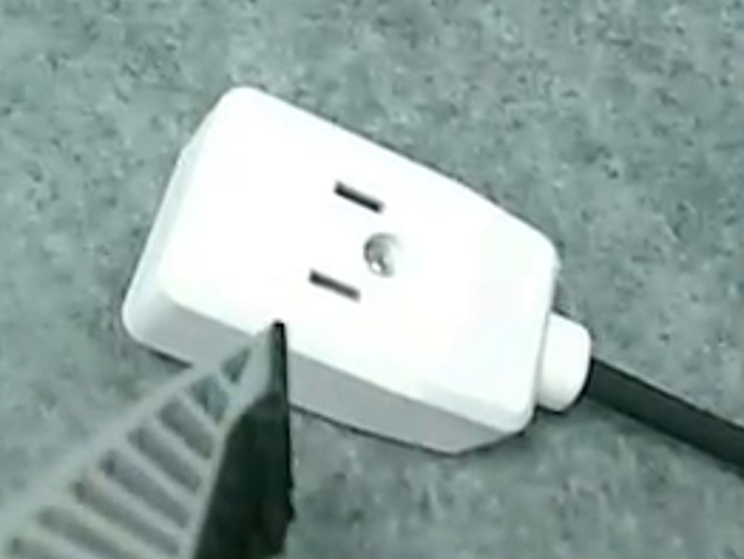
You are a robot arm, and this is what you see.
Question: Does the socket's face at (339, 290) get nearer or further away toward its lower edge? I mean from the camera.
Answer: Nearer.

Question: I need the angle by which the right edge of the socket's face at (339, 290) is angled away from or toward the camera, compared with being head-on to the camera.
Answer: Away from the camera by 18 degrees.

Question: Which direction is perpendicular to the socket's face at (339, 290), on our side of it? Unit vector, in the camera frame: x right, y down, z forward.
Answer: [0.32, -0.31, -0.90]

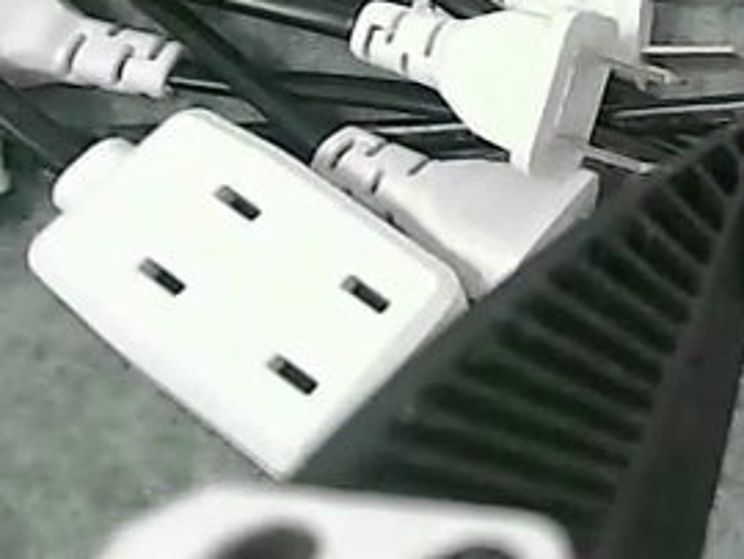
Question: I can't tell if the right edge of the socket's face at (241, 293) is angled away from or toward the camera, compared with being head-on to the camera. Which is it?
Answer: Toward the camera.

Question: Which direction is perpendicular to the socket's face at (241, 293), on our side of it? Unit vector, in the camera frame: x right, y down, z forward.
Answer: [-0.26, -0.28, -0.93]

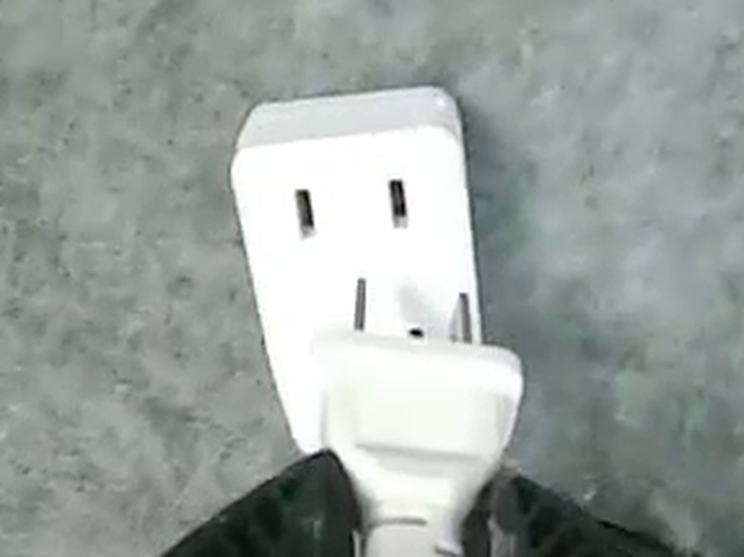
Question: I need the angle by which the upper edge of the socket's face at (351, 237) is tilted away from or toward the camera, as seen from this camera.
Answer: Toward the camera by 20 degrees.

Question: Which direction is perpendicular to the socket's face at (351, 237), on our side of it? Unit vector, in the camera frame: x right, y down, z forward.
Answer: [-0.11, 0.37, -0.92]

